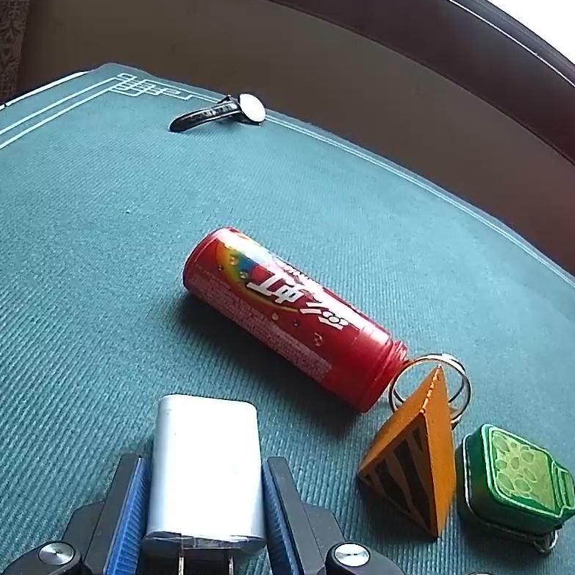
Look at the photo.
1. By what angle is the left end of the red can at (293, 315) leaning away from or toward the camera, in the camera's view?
Away from the camera by 8°
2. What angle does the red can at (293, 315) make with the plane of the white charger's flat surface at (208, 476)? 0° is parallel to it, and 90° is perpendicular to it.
10°
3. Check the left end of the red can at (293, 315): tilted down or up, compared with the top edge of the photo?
Up
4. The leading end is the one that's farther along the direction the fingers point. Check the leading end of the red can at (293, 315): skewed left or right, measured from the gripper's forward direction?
Left
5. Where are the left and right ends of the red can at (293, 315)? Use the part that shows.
(196, 245) and (389, 387)
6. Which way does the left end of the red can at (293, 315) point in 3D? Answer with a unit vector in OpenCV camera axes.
(-0.80, -0.57, 0.18)
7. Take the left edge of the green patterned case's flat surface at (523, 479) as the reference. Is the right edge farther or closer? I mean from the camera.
Farther
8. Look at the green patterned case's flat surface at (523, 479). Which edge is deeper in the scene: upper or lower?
The upper edge
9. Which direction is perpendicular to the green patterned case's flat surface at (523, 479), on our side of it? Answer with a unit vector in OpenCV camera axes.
(0.33, -0.77, -0.55)
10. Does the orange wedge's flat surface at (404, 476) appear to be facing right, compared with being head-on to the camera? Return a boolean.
False
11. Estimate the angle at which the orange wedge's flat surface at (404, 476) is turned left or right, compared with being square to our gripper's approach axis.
Left by 39°
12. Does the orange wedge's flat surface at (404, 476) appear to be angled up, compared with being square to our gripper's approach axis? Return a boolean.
False
